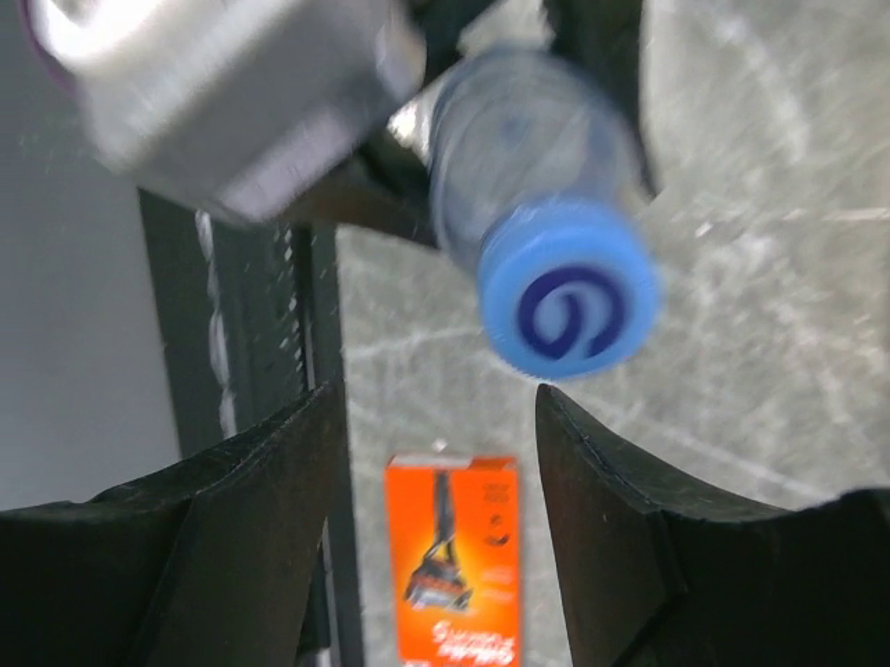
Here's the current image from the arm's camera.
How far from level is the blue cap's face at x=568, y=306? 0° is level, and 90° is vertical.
15°

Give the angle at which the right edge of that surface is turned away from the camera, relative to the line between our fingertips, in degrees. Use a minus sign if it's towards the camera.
-4

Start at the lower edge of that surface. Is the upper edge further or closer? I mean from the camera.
closer

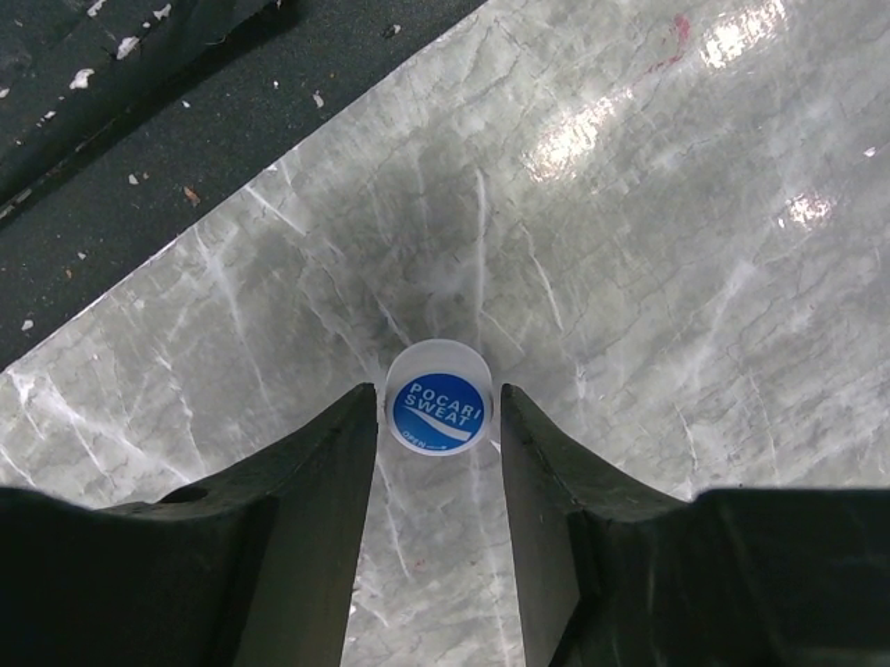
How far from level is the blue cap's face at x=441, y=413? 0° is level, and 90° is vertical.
11°

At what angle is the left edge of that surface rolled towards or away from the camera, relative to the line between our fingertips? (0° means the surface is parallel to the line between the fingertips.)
3° towards

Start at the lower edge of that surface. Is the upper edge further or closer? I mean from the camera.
closer

